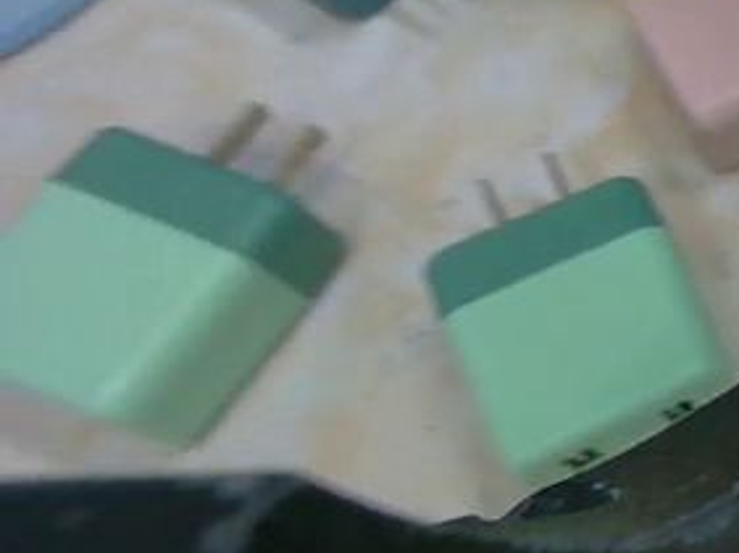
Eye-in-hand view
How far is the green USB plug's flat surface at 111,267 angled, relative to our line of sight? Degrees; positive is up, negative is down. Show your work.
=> Normal (right, down, forward): x=-0.37, y=-0.33, z=-0.87
Result: 23
